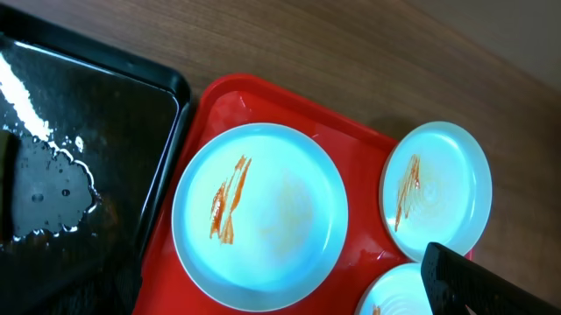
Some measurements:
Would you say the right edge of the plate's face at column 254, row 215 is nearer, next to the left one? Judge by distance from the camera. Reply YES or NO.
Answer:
NO
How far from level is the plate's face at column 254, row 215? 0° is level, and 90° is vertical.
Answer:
2 deg
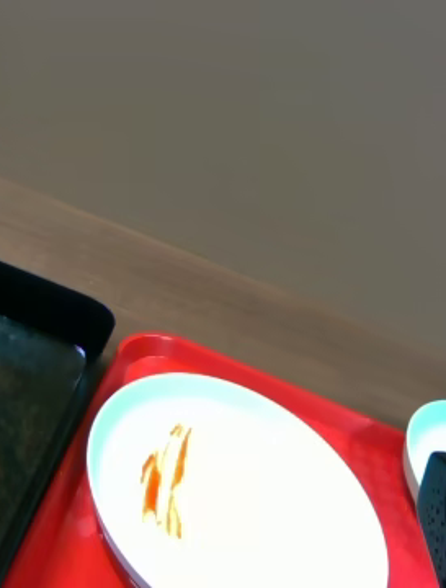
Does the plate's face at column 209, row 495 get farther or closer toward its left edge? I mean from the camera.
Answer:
closer
